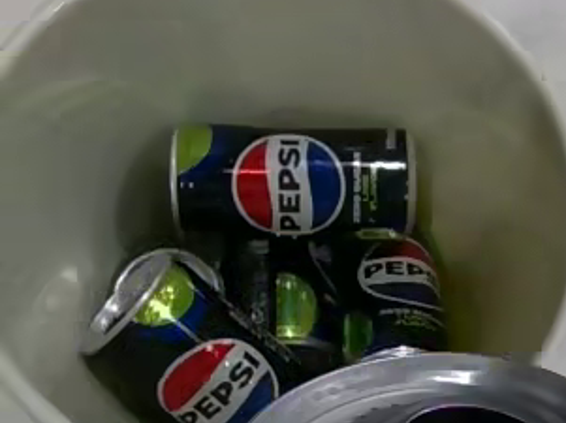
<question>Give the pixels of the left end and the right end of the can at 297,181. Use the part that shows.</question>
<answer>170,177 and 416,186</answer>
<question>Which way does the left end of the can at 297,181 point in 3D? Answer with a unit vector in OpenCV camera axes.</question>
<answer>[-1.00, -0.02, 0.07]</answer>
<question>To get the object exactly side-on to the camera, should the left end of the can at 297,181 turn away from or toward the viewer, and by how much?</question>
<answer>Turn it toward the viewer by 3 deg.</answer>
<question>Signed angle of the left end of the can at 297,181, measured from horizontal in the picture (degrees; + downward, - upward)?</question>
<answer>-2</answer>
